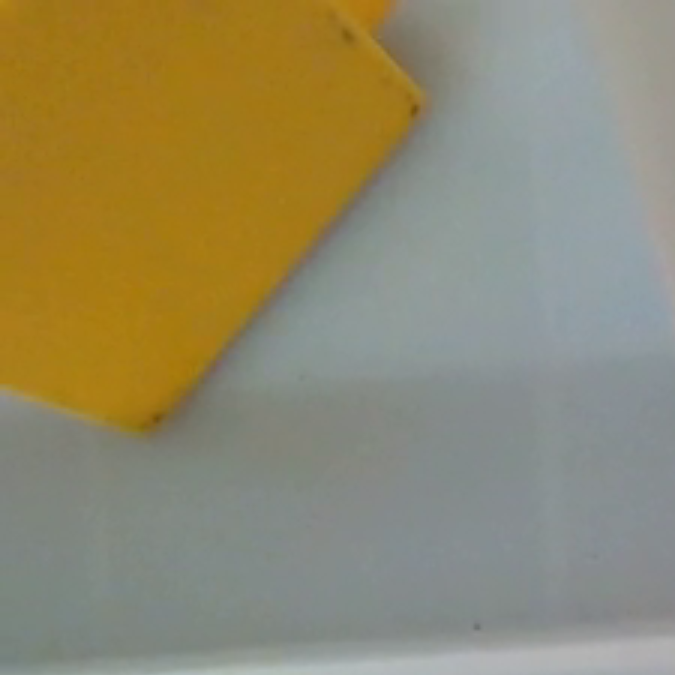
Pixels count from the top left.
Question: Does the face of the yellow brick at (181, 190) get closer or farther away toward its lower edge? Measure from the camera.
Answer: farther away

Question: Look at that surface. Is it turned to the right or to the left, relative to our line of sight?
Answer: to the right

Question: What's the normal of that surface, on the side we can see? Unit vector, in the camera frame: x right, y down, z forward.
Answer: x=0.59, y=0.57, z=-0.57

